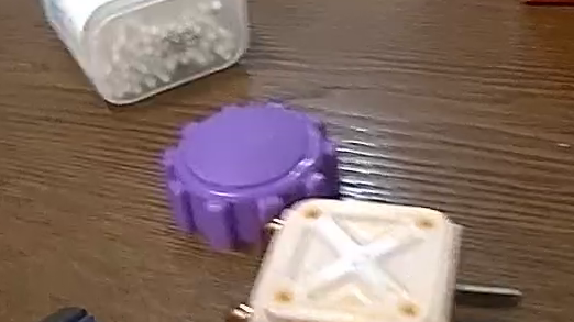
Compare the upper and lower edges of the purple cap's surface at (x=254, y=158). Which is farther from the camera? Upper
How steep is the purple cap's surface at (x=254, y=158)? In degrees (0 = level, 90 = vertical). 0 degrees
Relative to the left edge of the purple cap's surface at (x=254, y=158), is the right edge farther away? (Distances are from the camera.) No
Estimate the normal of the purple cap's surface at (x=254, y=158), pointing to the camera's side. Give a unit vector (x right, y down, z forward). (-0.11, -0.77, -0.62)
